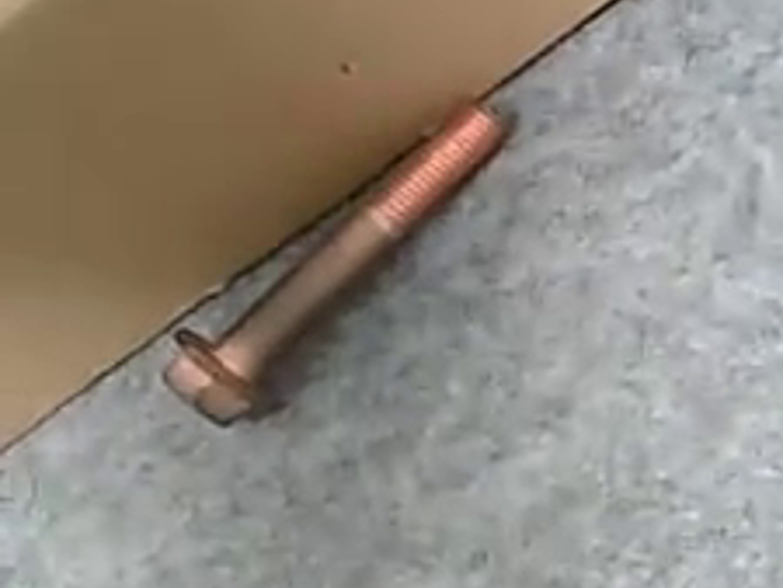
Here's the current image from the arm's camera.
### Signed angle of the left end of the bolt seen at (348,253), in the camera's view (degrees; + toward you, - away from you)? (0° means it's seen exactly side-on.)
-2

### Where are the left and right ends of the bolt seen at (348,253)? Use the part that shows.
(192,406) and (496,110)

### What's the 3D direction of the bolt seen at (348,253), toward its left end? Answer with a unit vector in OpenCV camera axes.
x=-0.68, y=0.74, z=0.04

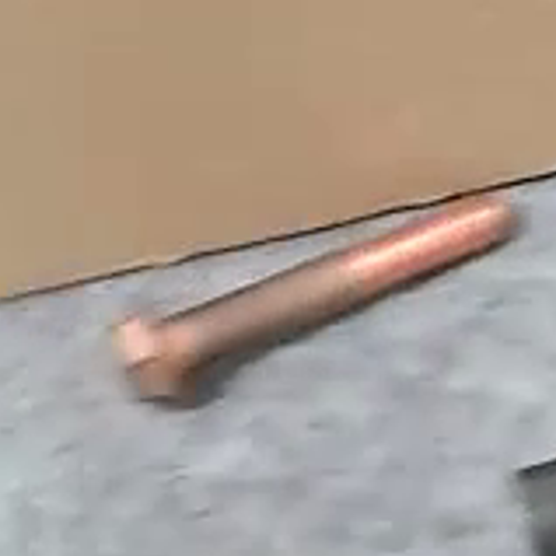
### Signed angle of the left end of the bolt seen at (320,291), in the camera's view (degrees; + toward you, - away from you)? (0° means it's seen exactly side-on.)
6

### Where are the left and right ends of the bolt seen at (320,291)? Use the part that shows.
(127,372) and (514,210)

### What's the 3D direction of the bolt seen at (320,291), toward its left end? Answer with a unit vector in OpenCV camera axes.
x=-0.92, y=0.39, z=-0.08

